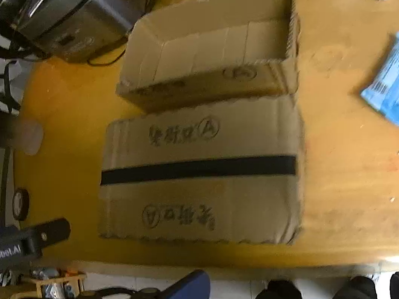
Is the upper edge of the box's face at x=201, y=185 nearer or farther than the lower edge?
farther
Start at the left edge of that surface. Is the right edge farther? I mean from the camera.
no
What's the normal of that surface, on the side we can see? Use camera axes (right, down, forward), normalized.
(-0.46, -0.25, -0.85)
